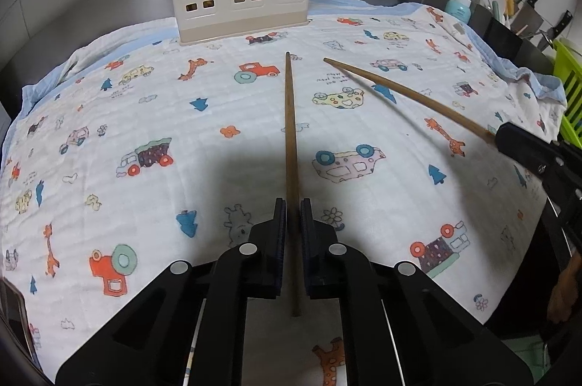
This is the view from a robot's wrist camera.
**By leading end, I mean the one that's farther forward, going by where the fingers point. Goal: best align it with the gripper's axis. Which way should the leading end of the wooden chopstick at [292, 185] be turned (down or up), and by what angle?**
Turn it down by 39°.

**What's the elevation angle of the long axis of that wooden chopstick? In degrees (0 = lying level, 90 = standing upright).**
1°.

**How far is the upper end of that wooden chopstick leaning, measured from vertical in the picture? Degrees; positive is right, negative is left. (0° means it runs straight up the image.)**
-2

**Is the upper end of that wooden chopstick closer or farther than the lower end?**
Farther.

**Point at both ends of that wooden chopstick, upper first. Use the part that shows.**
[287, 52] and [297, 316]

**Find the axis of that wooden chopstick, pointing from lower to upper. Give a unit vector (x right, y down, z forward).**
[-0.03, -0.91, 0.41]

